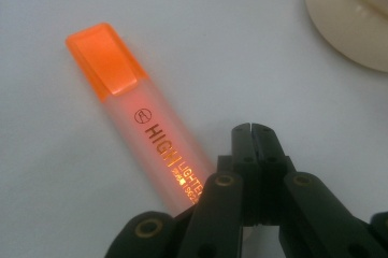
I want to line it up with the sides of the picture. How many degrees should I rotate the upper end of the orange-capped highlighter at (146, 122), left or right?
Turn it 33 degrees right
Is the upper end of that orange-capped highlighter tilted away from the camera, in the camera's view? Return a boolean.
True
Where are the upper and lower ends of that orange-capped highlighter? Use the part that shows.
(85, 29) and (198, 201)
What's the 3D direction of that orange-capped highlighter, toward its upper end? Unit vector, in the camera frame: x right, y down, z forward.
(-0.55, -0.80, 0.23)
